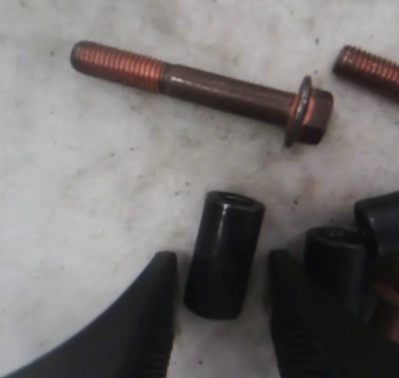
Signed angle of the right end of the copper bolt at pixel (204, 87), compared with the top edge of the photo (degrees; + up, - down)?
-15
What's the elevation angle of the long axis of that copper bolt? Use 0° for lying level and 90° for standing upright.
3 degrees
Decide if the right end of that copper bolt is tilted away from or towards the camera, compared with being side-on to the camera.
towards
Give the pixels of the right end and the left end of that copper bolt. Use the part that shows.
(328, 120) and (71, 52)
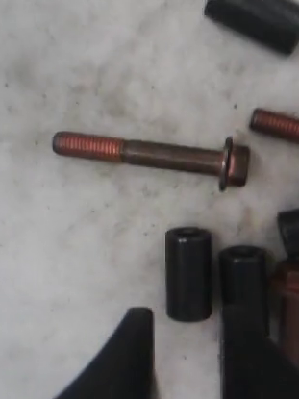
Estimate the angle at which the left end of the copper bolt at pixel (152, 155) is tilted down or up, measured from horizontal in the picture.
up by 8 degrees
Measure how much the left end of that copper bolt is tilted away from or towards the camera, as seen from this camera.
away by 12 degrees
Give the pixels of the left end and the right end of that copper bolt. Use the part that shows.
(53, 141) and (248, 168)
